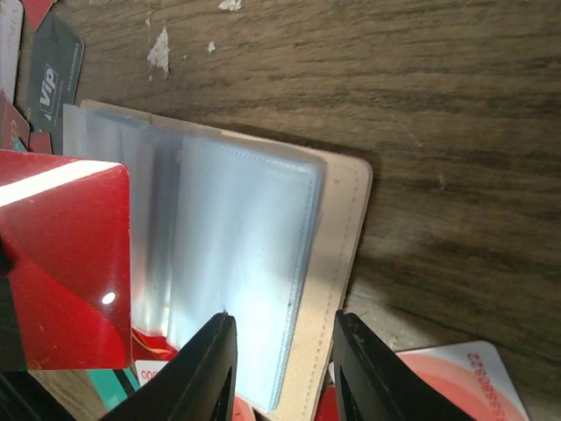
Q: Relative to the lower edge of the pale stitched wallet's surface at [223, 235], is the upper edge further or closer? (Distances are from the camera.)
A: closer
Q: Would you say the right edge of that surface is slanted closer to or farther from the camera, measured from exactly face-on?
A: closer to the camera
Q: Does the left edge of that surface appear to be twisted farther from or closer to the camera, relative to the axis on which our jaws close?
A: farther from the camera
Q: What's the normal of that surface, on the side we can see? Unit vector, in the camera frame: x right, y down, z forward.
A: (-0.56, 0.17, -0.81)
